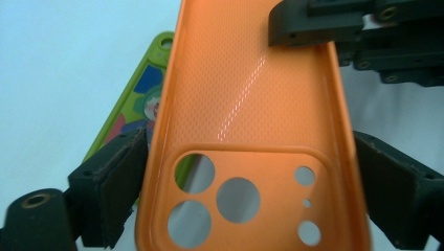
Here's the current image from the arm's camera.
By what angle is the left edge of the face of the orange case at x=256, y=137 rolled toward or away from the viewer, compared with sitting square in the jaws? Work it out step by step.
Normal (right, down, forward): (-0.01, -0.36, -0.93)
Line between the fingertips: (1.00, 0.00, 0.00)
Result: 1 degree away
